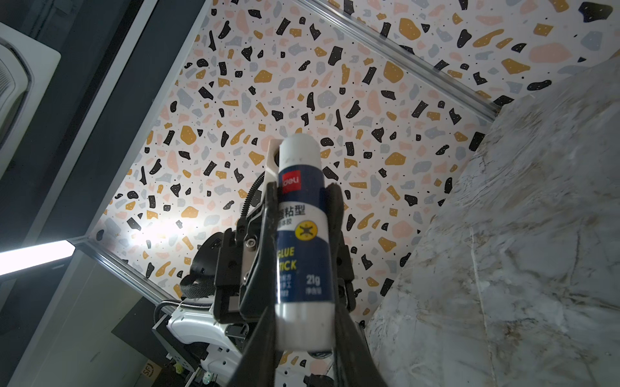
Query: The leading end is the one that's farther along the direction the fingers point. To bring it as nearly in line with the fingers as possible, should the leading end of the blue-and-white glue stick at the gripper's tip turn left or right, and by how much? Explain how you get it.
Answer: Ends: upper (x=299, y=133); lower (x=307, y=351)
Axis, lower to upper (right, down, forward): x=-0.05, y=-0.90, z=0.44
Fingers: x=-0.03, y=-0.46, z=0.89
Result: turn it right by 3 degrees
